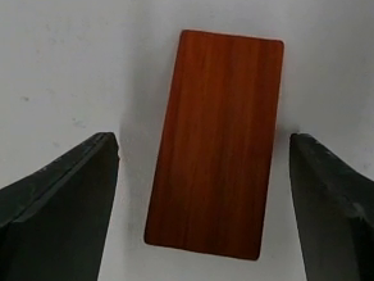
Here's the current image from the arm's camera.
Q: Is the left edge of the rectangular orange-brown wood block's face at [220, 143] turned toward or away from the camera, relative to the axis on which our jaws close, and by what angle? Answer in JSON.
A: {"direction": "away", "degrees": 2}
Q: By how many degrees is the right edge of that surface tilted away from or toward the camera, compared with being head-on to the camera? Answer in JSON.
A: {"direction": "toward", "degrees": 2}
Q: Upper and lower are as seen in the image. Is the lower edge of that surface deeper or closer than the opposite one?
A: closer
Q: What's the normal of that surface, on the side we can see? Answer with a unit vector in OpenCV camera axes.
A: (-0.10, -0.18, -0.98)
